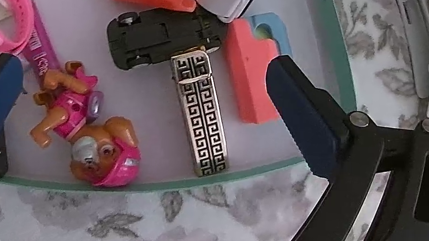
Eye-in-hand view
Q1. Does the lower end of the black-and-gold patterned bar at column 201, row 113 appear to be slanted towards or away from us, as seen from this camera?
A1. away from us

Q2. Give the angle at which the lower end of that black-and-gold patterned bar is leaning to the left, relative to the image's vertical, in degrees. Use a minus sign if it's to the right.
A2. -13

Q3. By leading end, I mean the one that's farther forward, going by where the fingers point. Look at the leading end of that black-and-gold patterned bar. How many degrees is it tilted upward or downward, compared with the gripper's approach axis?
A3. 65° upward

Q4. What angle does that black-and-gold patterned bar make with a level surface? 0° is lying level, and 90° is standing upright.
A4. 18°

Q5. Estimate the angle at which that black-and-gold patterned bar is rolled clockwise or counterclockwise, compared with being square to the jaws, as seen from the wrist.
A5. 15° counterclockwise

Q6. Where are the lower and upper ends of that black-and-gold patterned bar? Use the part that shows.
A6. column 214, row 174 and column 187, row 52

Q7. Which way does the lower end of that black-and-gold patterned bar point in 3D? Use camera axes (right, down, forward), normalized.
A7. [0.20, 0.90, 0.38]

